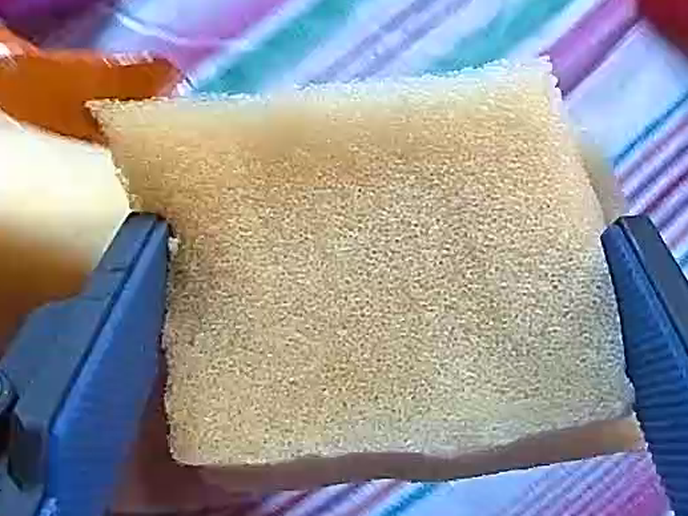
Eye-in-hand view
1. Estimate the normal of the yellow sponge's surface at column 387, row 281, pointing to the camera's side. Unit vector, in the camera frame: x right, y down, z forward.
x=-0.04, y=-0.12, z=-0.99
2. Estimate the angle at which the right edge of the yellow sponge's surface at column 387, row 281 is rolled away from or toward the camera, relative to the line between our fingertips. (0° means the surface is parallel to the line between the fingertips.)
1 degree away
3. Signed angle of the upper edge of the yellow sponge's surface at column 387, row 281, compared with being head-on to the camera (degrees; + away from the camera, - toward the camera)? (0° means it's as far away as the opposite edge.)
5
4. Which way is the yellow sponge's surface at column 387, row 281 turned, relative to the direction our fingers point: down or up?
up
